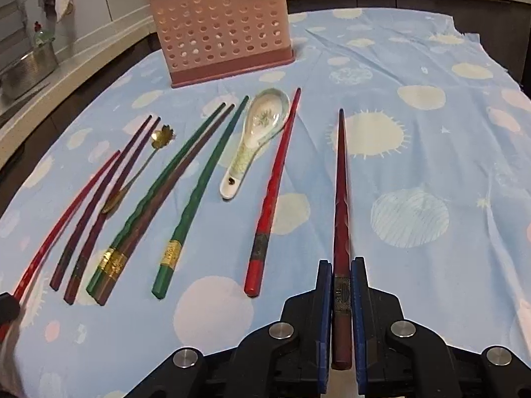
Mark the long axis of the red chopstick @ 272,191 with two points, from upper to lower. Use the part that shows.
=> 299,87 and 250,296
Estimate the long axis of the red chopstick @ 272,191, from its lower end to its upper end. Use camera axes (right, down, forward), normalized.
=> x=0.18, y=-0.71, z=0.68
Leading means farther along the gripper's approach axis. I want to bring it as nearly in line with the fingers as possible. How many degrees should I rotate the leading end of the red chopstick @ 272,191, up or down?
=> Turn it 30 deg down
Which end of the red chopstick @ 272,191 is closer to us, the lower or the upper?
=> Lower
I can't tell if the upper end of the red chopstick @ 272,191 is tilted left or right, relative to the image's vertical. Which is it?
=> Right
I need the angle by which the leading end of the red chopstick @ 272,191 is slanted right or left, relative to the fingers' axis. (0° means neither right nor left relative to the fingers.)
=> 0 deg
